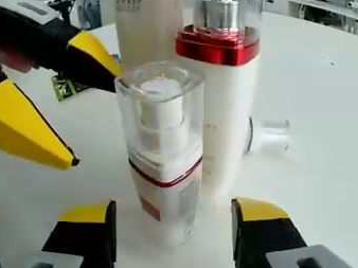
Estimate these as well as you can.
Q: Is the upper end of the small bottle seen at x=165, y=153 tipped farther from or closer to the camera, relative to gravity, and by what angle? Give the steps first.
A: Ends: upper x=158, y=62; lower x=173, y=244
Axis, lower to upper (right, down, forward): (-0.03, -0.82, -0.56)
Up: (-0.01, -0.76, -0.65)
Result: 6° farther from the camera
